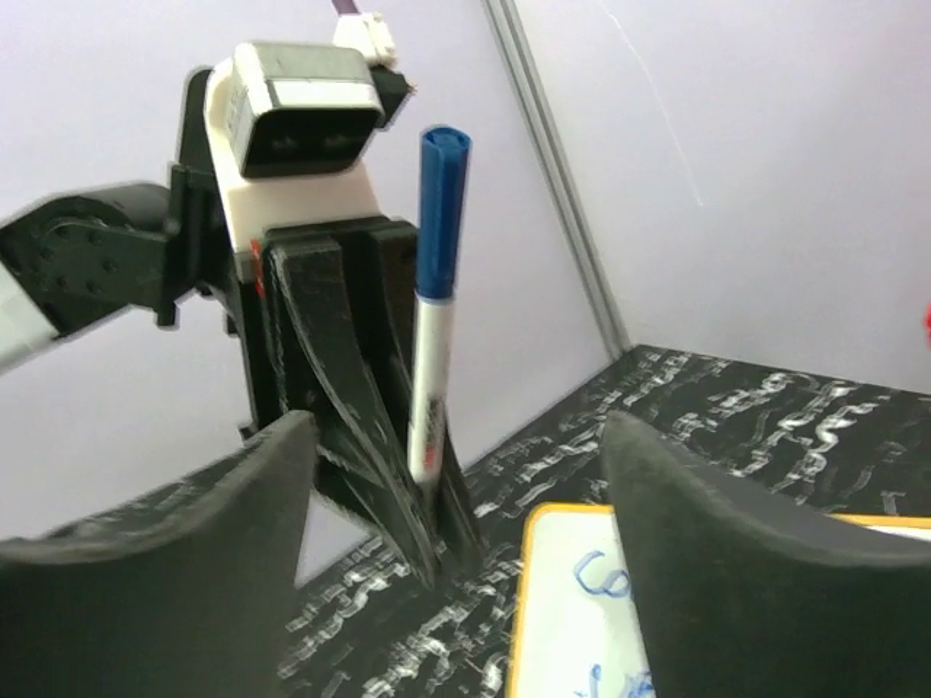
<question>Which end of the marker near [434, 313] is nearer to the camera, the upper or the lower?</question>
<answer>the upper end</answer>
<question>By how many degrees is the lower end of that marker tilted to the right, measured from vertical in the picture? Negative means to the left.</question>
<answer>-3</answer>
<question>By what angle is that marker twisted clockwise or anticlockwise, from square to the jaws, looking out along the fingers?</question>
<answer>clockwise by 6 degrees</answer>
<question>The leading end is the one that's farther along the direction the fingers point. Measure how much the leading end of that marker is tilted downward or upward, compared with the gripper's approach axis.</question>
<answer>upward by 74 degrees</answer>
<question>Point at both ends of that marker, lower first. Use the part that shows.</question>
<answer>[424, 493] and [446, 127]</answer>
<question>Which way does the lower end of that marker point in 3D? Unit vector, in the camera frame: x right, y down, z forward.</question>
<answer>(-0.08, 0.84, 0.54)</answer>
